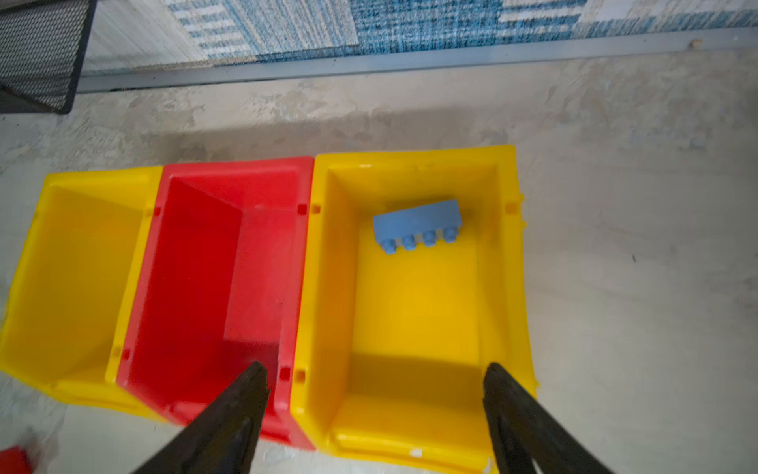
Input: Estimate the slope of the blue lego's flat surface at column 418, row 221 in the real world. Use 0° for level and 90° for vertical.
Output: 2 deg.
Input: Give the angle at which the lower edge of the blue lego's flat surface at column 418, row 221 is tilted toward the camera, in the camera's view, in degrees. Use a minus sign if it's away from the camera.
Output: 15
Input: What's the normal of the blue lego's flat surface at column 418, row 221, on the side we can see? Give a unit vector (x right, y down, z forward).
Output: x=-0.15, y=-0.21, z=-0.97
